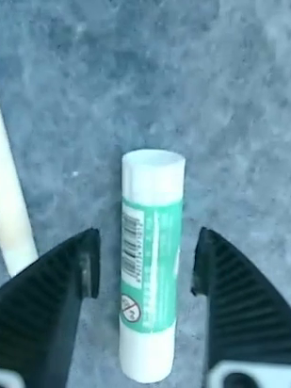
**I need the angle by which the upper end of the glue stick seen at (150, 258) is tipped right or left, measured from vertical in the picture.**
2 degrees right

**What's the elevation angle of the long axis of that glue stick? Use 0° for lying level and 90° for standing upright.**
1 degree

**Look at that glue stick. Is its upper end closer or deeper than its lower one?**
Closer

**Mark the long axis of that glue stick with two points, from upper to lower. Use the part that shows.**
(154, 149) and (146, 383)

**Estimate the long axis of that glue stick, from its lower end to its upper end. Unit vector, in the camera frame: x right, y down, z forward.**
(0.03, -0.93, -0.37)

